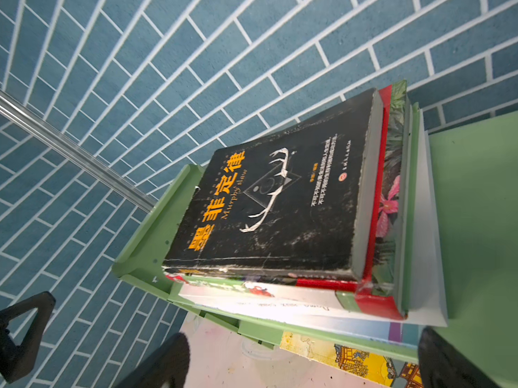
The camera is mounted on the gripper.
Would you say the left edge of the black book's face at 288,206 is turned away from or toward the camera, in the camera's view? Away from the camera.
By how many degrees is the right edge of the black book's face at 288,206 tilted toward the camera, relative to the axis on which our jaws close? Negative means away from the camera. 34
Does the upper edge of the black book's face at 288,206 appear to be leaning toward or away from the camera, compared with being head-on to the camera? Away from the camera.
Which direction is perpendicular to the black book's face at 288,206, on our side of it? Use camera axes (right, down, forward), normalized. (-0.65, -0.55, -0.52)
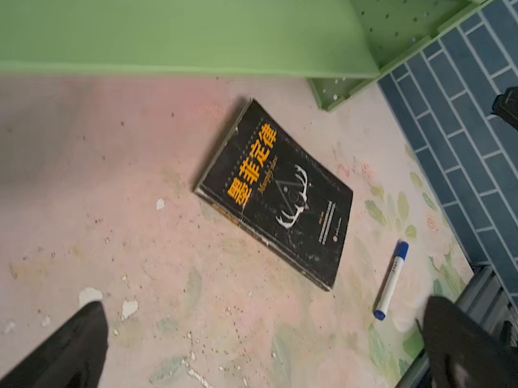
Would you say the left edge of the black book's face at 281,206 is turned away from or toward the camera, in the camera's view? Toward the camera.
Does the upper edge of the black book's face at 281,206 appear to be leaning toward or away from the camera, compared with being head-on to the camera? Away from the camera.
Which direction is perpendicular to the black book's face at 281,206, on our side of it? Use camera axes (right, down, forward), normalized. (0.52, -0.28, -0.81)
